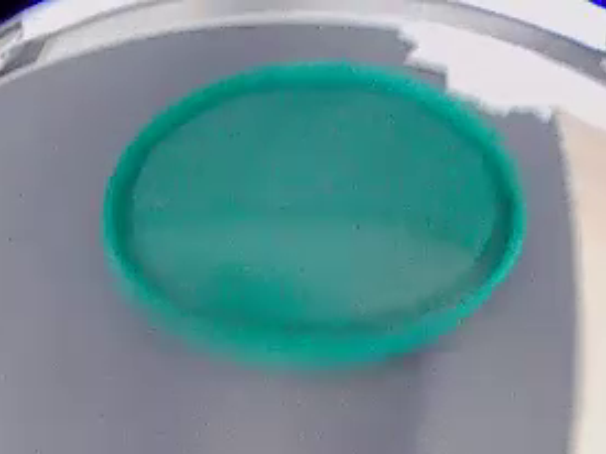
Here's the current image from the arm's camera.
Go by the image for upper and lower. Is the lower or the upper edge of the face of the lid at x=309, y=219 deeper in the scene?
upper

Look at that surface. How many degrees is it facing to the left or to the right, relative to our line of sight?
2 degrees left

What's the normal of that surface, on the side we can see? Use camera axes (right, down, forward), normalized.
[-0.04, -0.49, -0.87]

